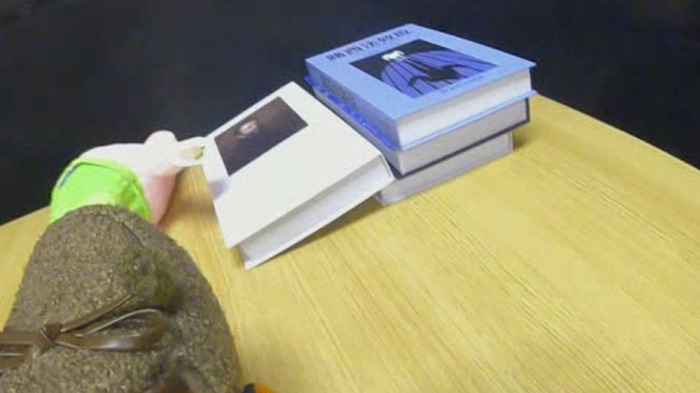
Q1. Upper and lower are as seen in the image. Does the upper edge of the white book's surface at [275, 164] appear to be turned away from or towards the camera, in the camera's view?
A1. away

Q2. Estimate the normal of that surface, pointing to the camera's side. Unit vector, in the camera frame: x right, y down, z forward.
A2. (-0.40, -0.66, -0.63)

